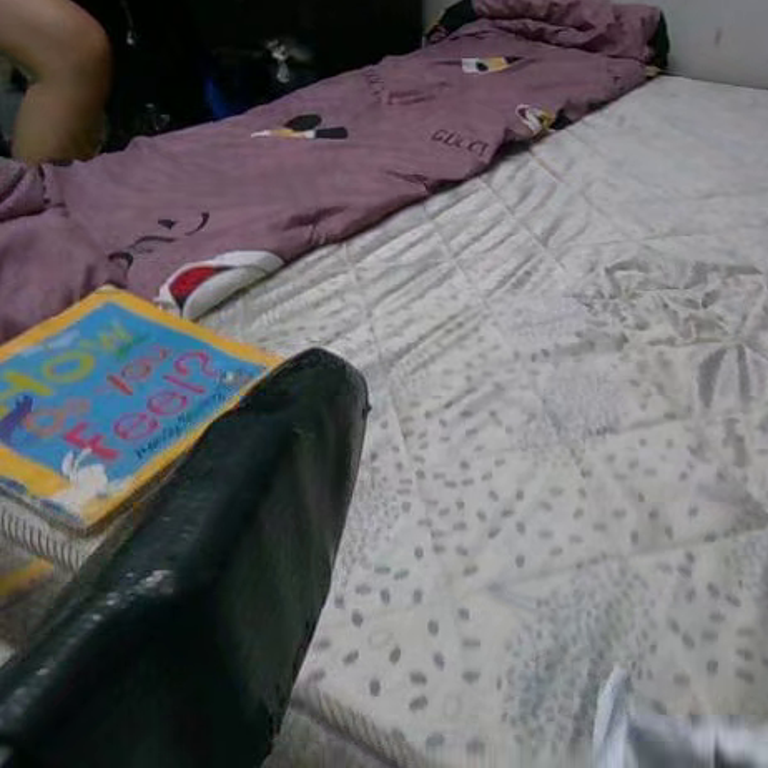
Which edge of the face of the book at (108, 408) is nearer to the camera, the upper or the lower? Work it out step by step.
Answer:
Normal (right, down, forward): x=-0.08, y=-0.75, z=-0.66
Result: The lower edge
